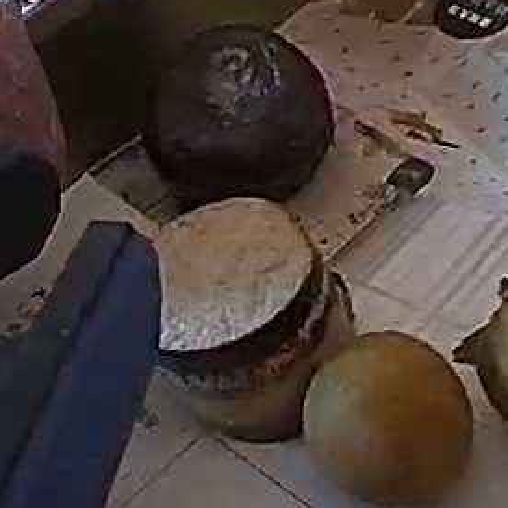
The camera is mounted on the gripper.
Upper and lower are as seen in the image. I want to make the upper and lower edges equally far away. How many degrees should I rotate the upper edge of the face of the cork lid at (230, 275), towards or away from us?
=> Turn it towards us by 41°.
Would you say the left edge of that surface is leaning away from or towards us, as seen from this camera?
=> Away from us.
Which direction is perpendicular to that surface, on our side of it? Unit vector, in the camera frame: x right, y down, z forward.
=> (-0.31, -0.63, -0.71)
